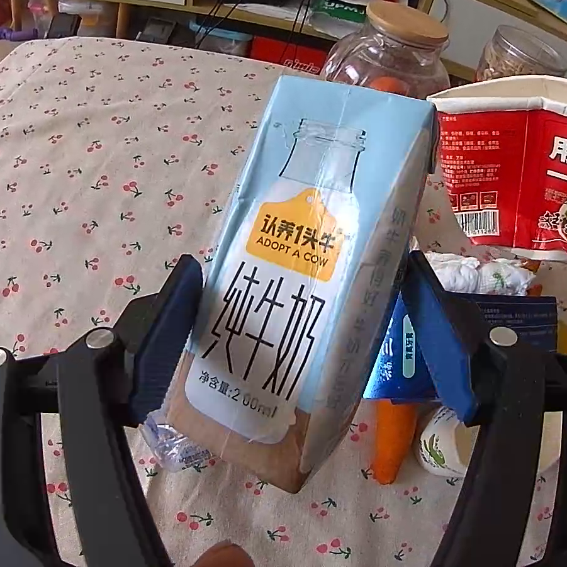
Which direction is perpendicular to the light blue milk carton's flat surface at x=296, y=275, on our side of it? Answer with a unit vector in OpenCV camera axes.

(-0.30, -0.05, -0.95)

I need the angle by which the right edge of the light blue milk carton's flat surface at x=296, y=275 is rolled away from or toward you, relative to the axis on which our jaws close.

16° toward

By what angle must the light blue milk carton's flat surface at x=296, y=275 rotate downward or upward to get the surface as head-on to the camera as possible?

turn it 4° down

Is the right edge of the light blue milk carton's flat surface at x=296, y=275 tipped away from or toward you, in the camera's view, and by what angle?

16° toward

